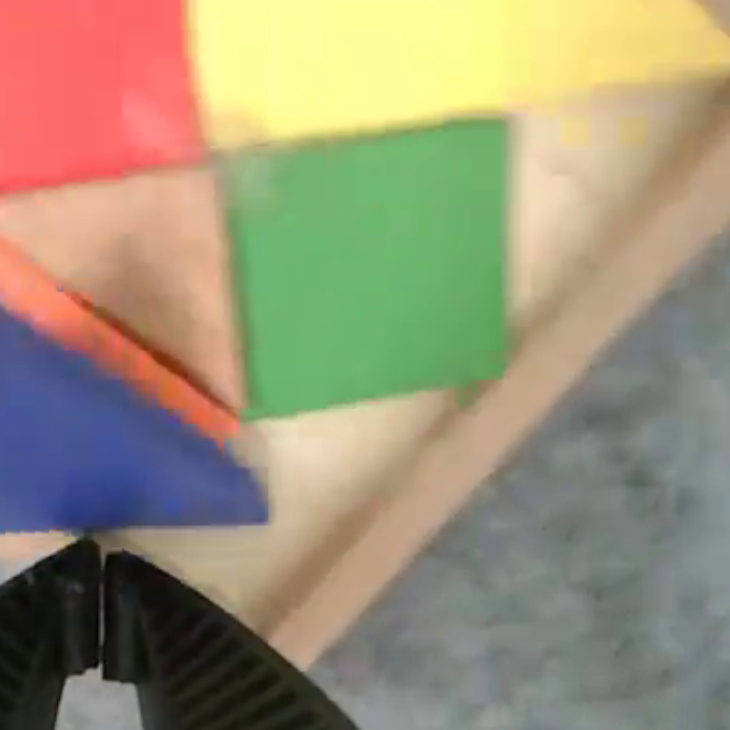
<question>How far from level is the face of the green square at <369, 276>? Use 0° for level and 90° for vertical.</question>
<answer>5°</answer>
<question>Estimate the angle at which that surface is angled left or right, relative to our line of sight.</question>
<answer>19° right</answer>
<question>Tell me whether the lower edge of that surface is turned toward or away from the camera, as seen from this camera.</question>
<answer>Away</answer>
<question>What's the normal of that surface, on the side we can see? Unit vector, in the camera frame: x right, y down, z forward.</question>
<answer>(0.31, 0.24, -0.92)</answer>
